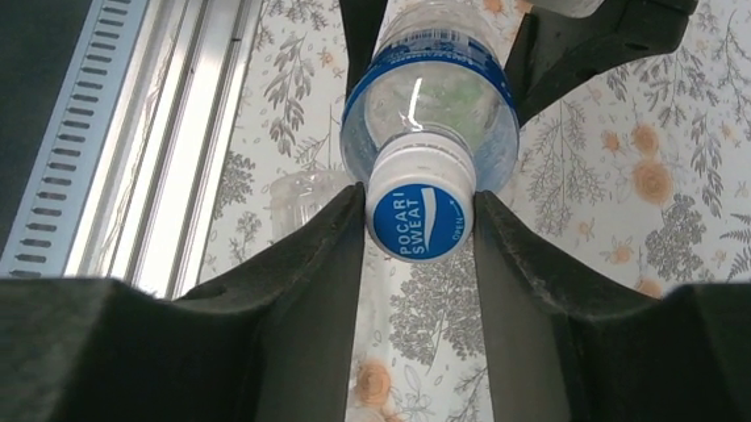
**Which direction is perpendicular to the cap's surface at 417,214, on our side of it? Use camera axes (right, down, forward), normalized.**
[-0.14, 0.45, -0.88]

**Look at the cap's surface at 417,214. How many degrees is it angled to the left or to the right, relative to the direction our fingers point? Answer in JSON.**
{"direction": "left", "degrees": 3}

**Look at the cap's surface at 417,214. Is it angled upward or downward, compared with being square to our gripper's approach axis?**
up

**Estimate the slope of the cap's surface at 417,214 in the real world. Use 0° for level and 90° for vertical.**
39 degrees

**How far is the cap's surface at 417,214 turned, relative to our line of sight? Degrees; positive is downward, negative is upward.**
28

